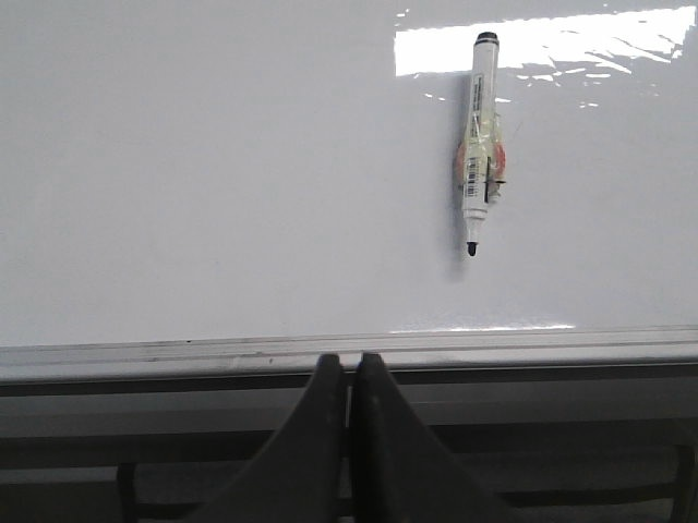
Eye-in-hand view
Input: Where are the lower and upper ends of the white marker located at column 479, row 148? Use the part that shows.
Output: column 472, row 255 and column 487, row 32
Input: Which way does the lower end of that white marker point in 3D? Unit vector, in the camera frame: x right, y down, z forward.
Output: [-0.11, 0.98, -0.15]
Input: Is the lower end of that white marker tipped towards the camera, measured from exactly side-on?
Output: Yep
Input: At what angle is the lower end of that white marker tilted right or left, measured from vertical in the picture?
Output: 4 deg left
